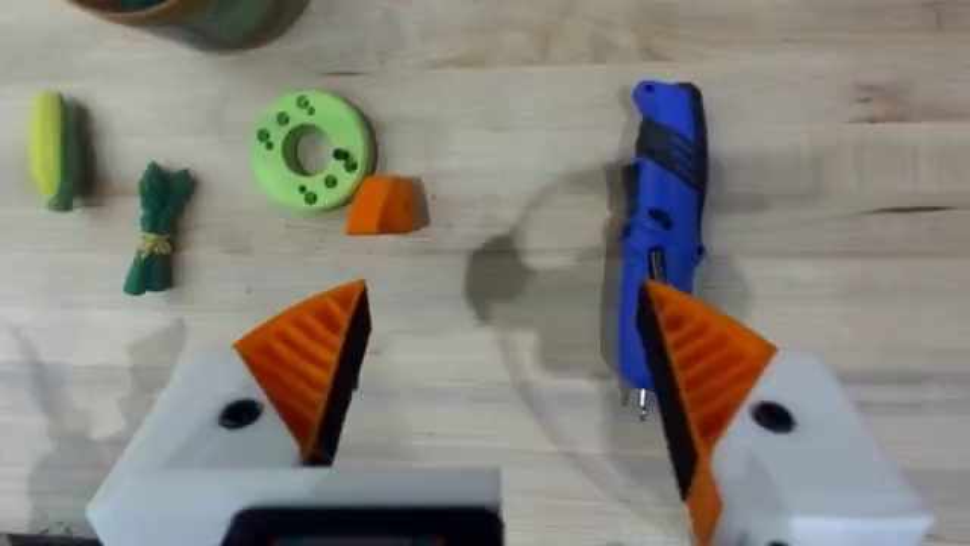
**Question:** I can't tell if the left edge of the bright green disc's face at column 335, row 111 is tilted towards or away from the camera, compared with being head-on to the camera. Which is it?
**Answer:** Away.

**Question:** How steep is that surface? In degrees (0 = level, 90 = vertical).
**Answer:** 0°.

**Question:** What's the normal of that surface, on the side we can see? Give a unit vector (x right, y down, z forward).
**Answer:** [-0.13, 0.09, -0.99]

